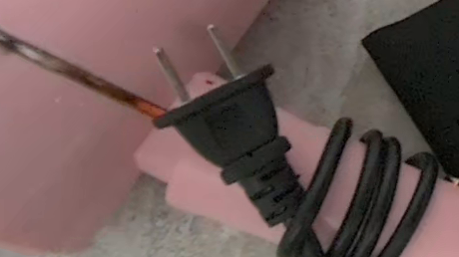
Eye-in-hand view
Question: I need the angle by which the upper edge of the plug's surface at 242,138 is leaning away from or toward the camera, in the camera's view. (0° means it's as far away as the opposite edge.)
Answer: 13 deg toward

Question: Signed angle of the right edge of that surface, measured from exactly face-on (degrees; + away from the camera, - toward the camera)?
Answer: -4

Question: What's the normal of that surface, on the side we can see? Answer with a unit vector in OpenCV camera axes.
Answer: (-0.08, 0.21, -0.97)

